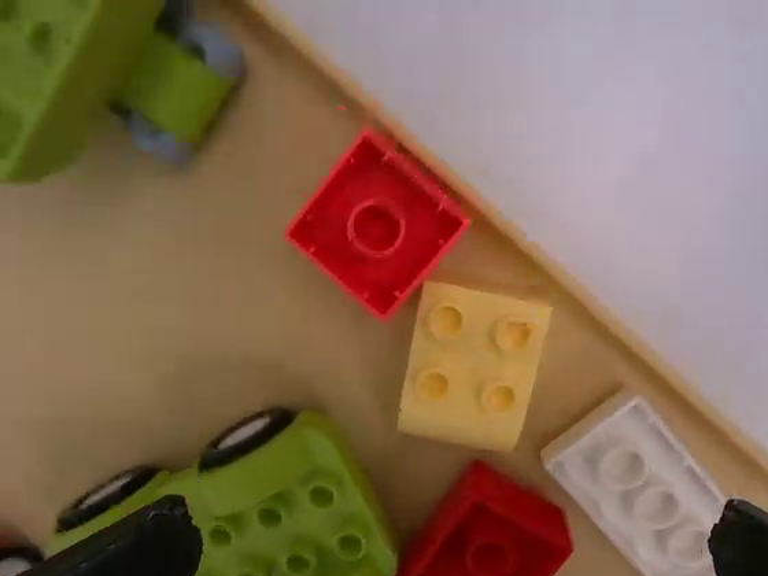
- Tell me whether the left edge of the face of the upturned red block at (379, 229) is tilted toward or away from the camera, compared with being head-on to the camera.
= Away
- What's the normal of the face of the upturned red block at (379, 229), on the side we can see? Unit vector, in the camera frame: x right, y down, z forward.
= (-0.16, 0.18, -0.97)
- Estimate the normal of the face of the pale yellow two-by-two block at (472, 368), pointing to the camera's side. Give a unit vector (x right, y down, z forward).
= (-0.13, 0.20, -0.97)
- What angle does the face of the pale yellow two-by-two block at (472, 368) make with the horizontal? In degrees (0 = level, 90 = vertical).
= 2 degrees
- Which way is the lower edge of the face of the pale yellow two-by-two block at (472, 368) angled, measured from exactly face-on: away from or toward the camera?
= Away
